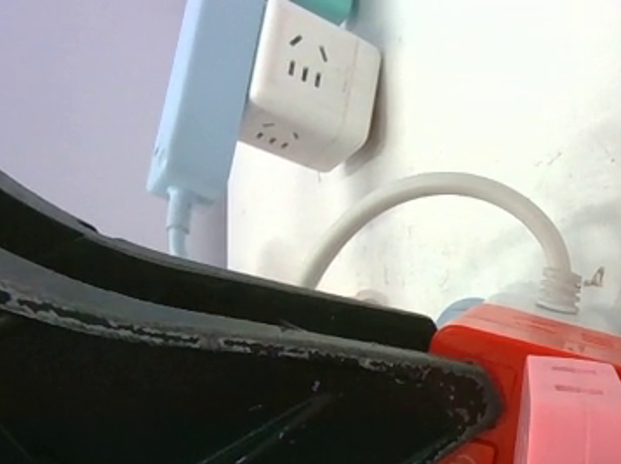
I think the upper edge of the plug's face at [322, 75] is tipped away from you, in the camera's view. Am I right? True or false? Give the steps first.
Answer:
Normal (right, down, forward): (0.35, -0.17, -0.92)
Result: true
